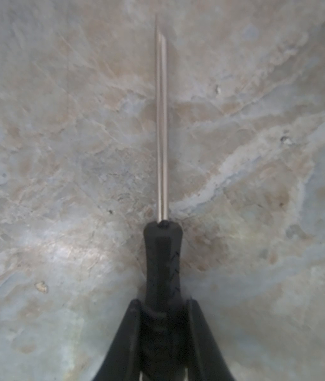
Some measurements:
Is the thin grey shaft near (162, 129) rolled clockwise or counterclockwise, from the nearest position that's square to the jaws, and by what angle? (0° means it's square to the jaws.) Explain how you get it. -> Ends: upper (160, 15); lower (163, 221)
Axis, lower to upper (right, down, forward): x=-0.01, y=-0.99, z=-0.14
Fingers: x=0.04, y=-0.45, z=0.89
Result: 1 deg CCW
